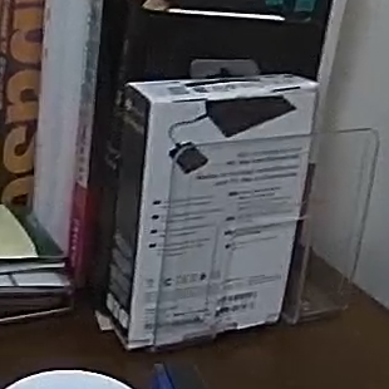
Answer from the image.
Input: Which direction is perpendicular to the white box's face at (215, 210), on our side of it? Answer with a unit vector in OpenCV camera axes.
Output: (0.47, 0.38, -0.79)
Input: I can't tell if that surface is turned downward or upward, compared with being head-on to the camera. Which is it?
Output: Down
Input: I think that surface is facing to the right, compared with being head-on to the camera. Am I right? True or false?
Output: True
